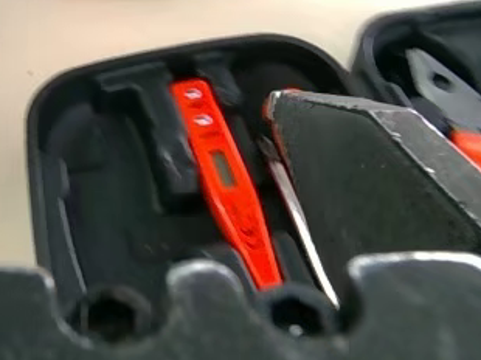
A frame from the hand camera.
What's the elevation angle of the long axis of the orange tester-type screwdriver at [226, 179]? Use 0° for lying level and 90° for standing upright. 6°
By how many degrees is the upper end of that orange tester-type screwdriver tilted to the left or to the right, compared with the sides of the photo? left by 21°
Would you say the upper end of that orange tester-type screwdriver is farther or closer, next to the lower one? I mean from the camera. farther
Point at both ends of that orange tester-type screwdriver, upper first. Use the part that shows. [187, 78] and [268, 287]
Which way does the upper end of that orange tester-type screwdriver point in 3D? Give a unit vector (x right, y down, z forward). x=-0.33, y=-0.88, z=0.34
